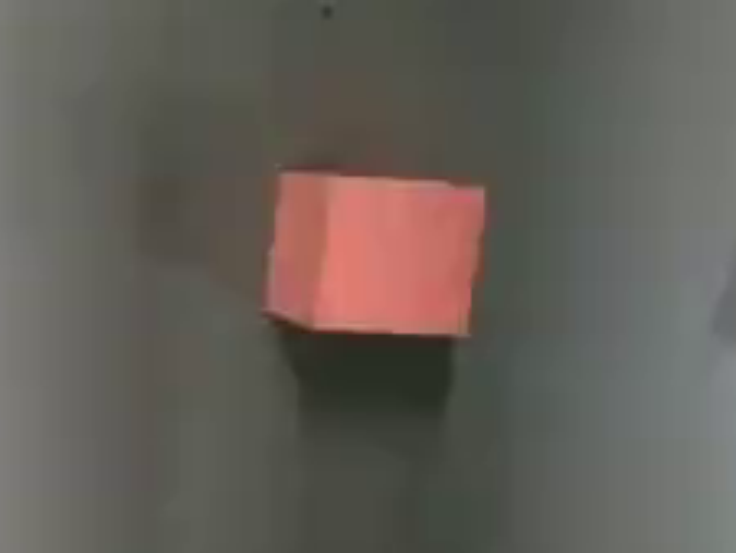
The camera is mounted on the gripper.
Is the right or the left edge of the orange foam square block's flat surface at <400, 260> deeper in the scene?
the right edge
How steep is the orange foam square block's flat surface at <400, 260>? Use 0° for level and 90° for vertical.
2 deg
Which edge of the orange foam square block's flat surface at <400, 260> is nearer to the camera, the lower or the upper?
the upper edge
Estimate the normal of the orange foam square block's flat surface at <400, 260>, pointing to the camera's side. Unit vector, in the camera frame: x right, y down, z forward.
x=0.38, y=0.14, z=-0.91
